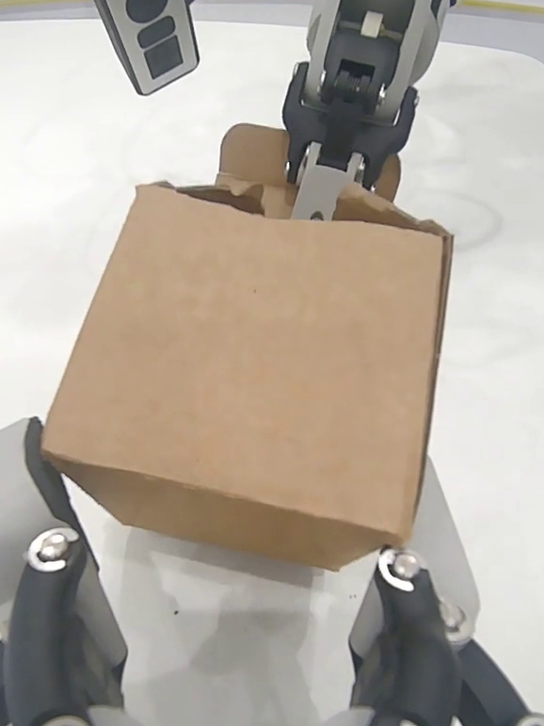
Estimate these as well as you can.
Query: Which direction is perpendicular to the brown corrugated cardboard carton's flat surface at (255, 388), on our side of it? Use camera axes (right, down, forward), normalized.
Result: [0.06, -0.59, -0.81]
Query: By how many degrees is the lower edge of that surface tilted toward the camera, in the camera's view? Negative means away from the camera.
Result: 33
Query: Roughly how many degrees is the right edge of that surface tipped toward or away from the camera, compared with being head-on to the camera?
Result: 2 degrees away from the camera
